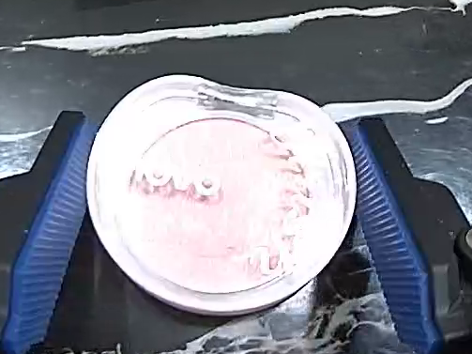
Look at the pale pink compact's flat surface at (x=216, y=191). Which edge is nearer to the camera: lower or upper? The lower edge
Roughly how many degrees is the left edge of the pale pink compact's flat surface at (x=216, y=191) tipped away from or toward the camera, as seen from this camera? 0 degrees
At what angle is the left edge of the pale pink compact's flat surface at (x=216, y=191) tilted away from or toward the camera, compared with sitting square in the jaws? Away from the camera by 1 degree
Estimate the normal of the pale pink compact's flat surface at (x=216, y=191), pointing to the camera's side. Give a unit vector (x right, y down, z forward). x=0.04, y=-0.31, z=-0.95
